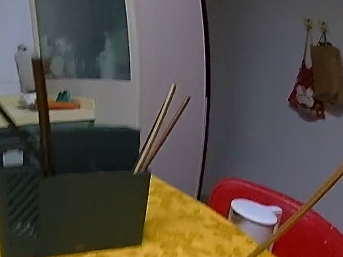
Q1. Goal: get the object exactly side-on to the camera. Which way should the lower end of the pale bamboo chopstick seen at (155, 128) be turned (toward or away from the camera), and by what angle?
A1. turn it 23° away from the camera

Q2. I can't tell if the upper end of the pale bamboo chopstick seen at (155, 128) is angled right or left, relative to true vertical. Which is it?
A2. right

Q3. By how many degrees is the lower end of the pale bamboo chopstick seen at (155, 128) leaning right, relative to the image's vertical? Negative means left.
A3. -24

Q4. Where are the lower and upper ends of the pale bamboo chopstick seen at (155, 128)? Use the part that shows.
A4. (135, 172) and (174, 84)

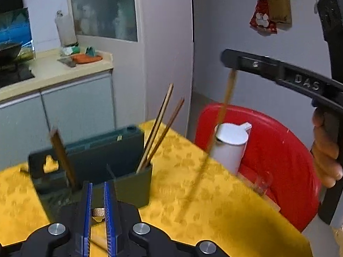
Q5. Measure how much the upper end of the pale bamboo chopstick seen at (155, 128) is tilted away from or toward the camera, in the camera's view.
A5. 0°

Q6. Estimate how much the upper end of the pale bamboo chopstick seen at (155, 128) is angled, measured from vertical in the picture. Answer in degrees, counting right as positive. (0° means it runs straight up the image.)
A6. 21

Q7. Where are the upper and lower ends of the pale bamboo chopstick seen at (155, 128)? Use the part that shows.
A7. (172, 83) and (137, 173)

